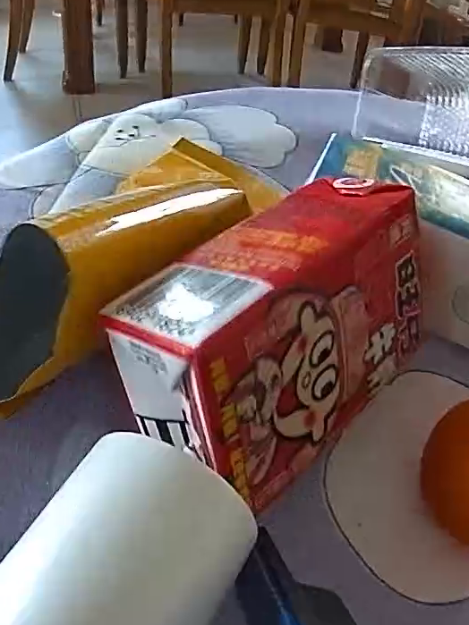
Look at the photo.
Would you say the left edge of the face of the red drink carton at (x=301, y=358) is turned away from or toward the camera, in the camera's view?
toward the camera
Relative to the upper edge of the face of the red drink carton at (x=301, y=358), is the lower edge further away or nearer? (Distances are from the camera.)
further away
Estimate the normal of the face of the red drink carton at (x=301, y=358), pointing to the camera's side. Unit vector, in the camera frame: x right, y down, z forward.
x=0.74, y=0.19, z=-0.64
